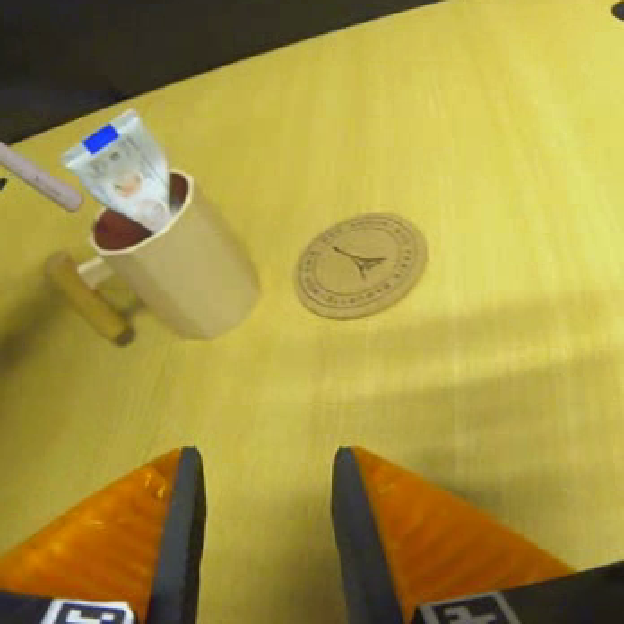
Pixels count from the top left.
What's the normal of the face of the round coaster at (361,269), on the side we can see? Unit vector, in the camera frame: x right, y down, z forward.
[-0.38, -0.58, -0.73]
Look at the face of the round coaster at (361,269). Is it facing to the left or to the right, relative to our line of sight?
To the left.
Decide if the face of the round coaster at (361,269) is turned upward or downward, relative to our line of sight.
Upward.
